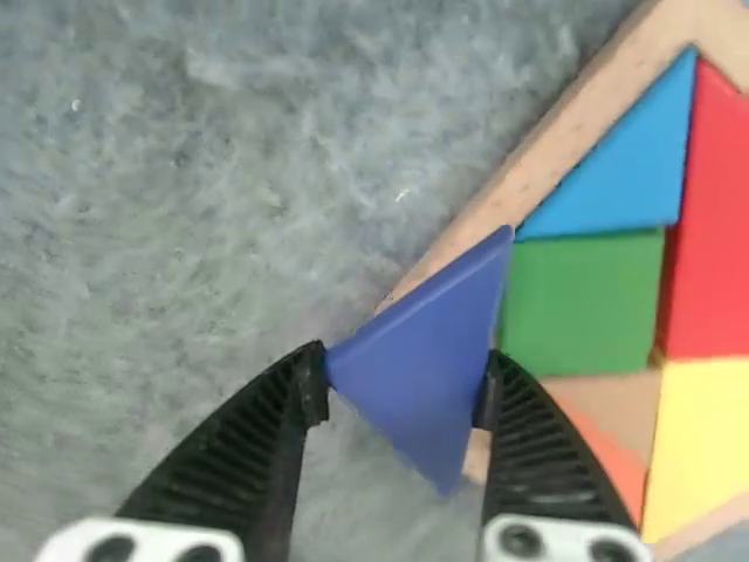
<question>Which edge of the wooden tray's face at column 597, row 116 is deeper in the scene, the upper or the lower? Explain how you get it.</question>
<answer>Normal (right, down, forward): [-0.08, 0.43, -0.90]
Result: Lower.</answer>
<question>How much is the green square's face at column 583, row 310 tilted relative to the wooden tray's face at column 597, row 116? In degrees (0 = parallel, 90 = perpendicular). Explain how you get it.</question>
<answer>Normal (right, down, forward): [-0.05, 0.46, -0.89]
Other normal: [-0.08, 0.43, -0.90]
Result: 2 deg.</answer>
